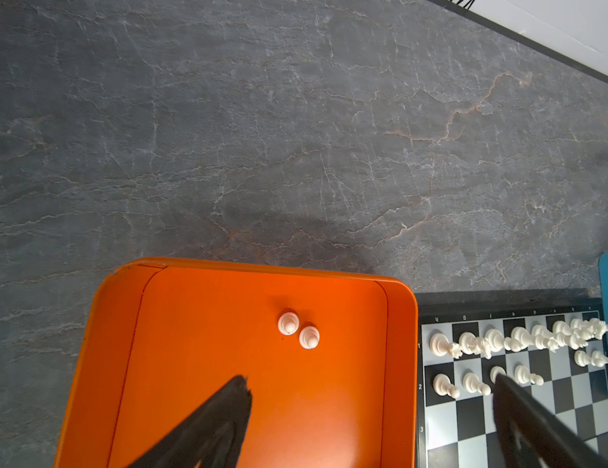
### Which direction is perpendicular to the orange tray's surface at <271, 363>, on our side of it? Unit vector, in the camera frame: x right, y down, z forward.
x=0.11, y=-0.16, z=-0.98

